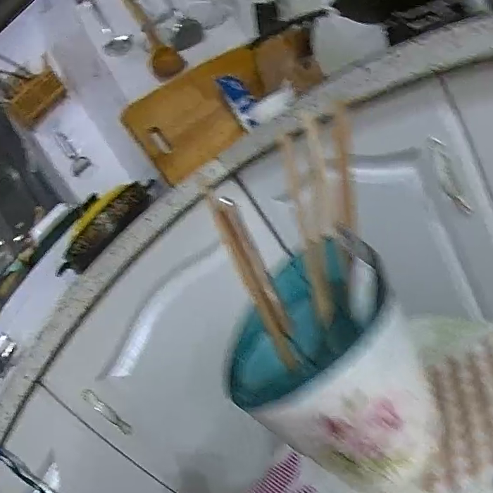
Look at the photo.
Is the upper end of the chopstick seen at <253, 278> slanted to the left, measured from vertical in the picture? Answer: yes
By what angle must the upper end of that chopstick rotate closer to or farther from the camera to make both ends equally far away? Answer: turn it closer to the camera by 4°
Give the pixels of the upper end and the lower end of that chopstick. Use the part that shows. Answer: <213, 189> and <298, 367>
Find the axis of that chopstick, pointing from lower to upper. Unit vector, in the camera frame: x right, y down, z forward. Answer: x=-0.44, y=-0.88, z=0.15
